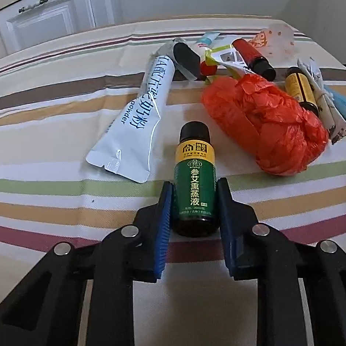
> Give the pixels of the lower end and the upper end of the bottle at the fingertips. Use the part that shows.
(194,237) and (194,121)
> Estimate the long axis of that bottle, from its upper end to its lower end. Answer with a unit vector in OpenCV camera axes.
x=-0.06, y=0.83, z=-0.56
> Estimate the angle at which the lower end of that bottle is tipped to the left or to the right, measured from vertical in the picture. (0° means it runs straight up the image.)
0 deg.
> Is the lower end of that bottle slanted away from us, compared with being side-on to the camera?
No.
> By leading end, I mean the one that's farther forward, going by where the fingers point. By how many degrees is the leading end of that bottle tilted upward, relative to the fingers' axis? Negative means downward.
30
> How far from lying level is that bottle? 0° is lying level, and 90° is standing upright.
2 deg.
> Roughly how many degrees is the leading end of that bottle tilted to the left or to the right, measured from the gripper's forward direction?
0 deg.
